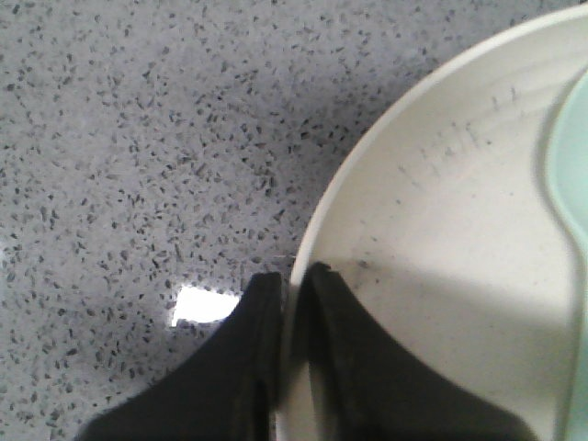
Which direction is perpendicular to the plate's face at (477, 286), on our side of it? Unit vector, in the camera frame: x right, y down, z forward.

[-0.06, 0.02, -1.00]

